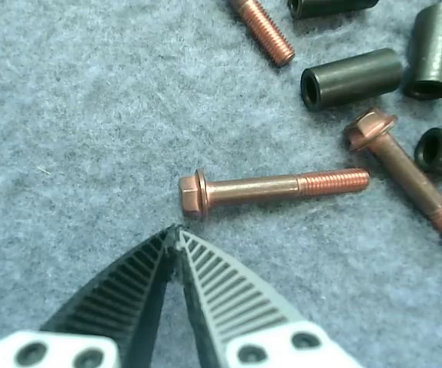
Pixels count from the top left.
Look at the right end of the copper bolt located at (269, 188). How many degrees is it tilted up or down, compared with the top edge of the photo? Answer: Up by 5°
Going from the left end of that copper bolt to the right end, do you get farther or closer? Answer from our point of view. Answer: Farther
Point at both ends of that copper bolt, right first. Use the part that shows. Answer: (370, 179) and (180, 196)
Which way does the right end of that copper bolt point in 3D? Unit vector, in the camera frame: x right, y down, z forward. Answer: x=0.98, y=-0.09, z=0.18
